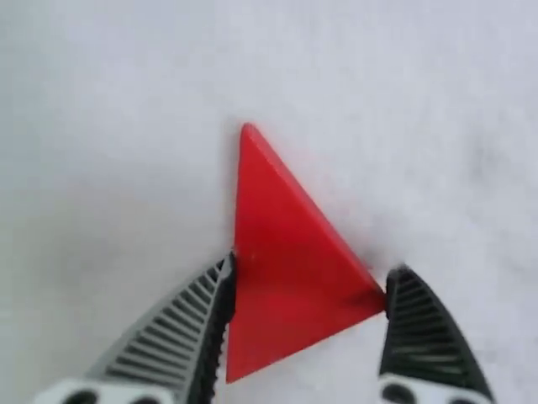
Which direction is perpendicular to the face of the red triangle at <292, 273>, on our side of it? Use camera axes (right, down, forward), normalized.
x=-0.16, y=0.39, z=-0.91
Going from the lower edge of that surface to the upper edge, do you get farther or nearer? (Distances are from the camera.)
Nearer
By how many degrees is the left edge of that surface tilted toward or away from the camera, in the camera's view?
7 degrees away
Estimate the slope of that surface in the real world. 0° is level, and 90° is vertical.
15 degrees
